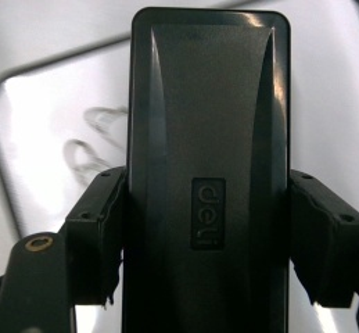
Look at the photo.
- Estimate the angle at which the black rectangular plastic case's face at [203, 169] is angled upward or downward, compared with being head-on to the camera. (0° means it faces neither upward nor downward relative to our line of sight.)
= upward by 2 deg
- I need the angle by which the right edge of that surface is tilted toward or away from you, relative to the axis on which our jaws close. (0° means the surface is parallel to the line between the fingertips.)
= toward me by 2 deg
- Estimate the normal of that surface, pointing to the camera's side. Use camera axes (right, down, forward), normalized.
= (0.00, -0.05, -1.00)
